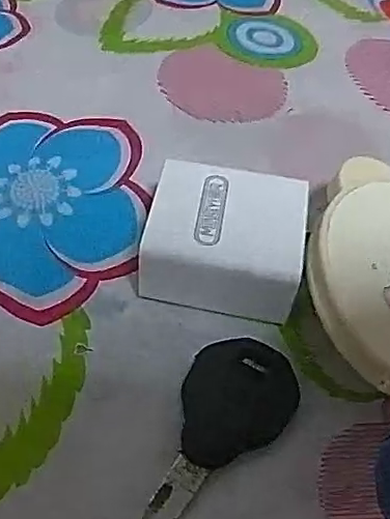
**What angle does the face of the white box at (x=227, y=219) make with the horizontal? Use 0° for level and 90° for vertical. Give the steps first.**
Normal (right, down, forward): x=0.06, y=-0.58, z=-0.81
Up: x=0.08, y=-0.60, z=-0.79
Result: 2 degrees

